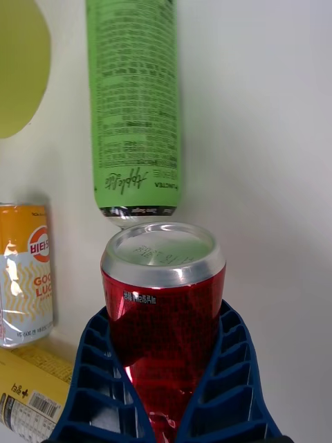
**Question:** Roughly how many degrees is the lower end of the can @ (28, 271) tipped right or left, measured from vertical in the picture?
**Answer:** 3° right.

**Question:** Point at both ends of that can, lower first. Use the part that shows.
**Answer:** (31, 343) and (24, 204)

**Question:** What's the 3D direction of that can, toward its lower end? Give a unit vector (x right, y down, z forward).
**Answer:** (0.04, 1.00, 0.02)

